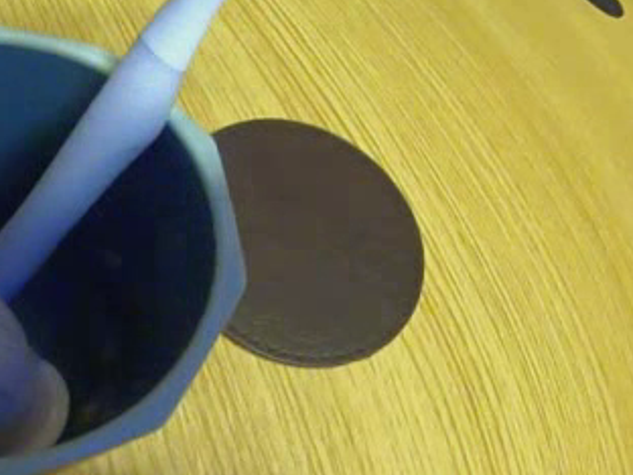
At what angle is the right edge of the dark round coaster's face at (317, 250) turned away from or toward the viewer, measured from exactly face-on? 28 degrees away
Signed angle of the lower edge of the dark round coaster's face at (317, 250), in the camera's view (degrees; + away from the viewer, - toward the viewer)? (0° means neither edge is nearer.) -24
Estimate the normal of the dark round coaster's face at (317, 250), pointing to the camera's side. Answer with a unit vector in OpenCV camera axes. x=0.44, y=-0.38, z=-0.82
